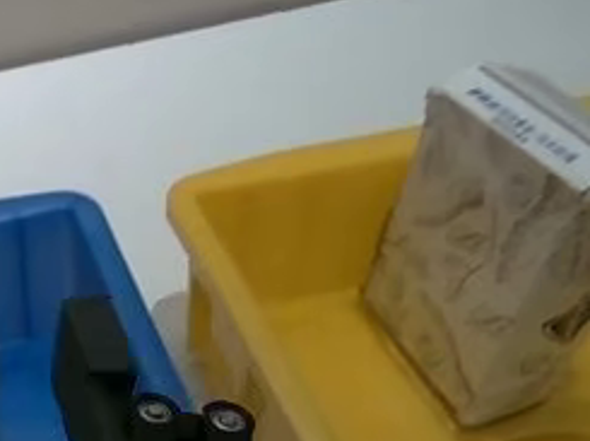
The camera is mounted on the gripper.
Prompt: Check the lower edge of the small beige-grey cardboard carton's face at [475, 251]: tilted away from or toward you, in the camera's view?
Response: away from me

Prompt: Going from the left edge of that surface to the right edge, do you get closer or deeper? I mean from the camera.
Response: closer

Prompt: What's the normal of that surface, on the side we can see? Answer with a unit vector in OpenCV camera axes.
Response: [-0.88, 0.20, -0.44]

